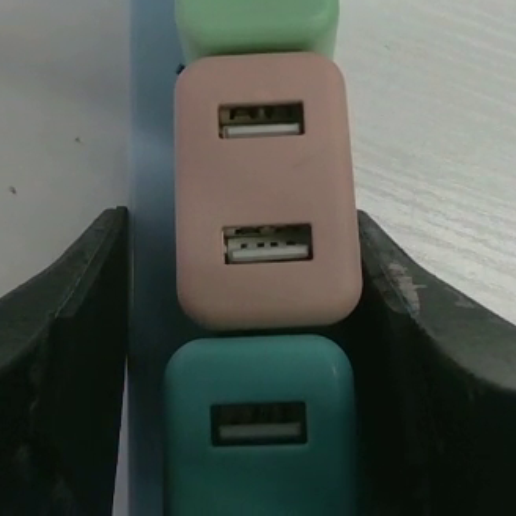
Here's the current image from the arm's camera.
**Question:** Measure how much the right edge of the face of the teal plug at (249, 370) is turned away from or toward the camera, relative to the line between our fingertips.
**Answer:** Toward by 2°.

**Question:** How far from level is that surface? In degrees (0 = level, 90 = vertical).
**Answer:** 3°.

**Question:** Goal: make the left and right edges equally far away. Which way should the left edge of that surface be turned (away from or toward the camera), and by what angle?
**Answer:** Turn it toward the camera by 2°.

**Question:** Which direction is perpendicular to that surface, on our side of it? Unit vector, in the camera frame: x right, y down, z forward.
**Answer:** [-0.03, -0.05, -1.00]

